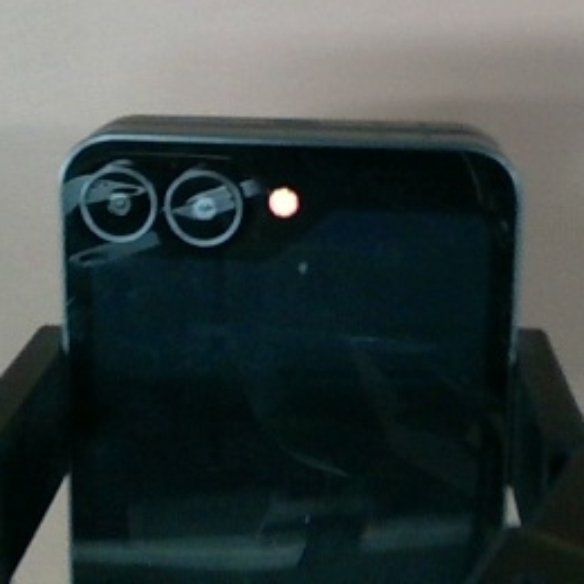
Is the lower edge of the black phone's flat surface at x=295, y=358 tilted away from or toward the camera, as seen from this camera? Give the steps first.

Normal (right, down, forward): (-0.09, 0.36, -0.93)
Result: away

